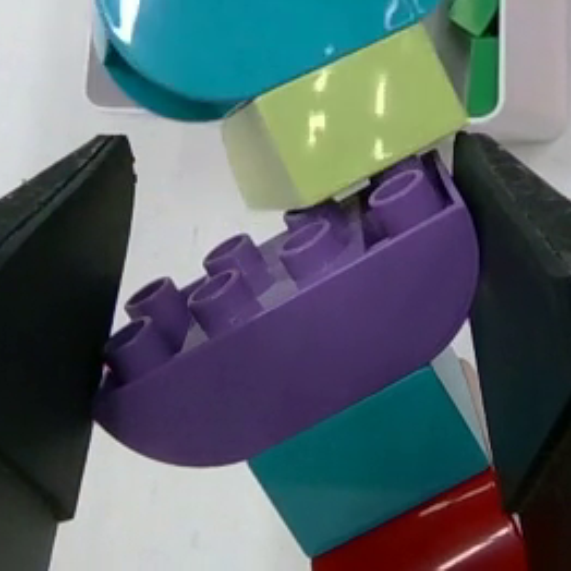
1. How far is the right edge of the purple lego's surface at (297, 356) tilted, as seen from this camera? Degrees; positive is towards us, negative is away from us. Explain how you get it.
Normal (right, down, forward): [0.05, 0.38, -0.92]
Result: -4
